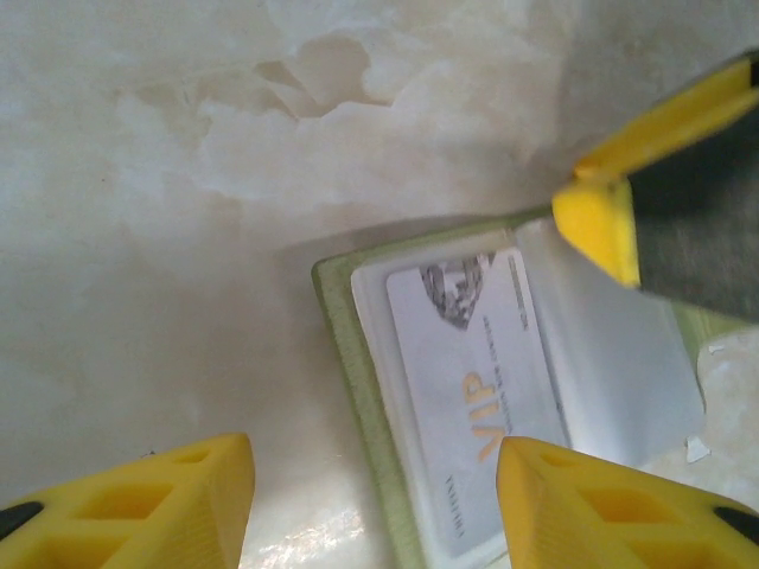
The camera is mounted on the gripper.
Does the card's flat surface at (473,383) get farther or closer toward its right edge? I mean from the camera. farther
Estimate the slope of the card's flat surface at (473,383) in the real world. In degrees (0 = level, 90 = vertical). 4°
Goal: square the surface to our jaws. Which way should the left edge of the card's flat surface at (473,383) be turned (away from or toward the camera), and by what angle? turn it away from the camera by 26°
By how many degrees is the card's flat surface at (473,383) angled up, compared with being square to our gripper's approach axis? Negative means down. 32
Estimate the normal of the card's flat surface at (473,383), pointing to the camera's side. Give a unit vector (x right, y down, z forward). (0.44, -0.10, -0.89)
